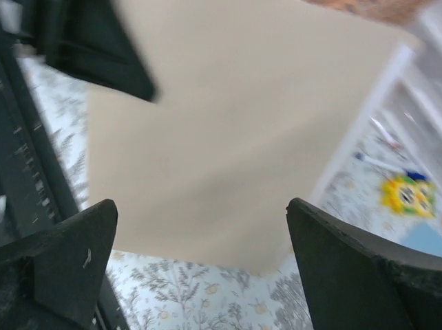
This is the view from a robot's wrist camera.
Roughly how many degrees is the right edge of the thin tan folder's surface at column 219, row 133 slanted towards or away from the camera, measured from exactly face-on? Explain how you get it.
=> Normal (right, down, forward): [0.03, 0.60, -0.80]
Result: Away by 2 degrees
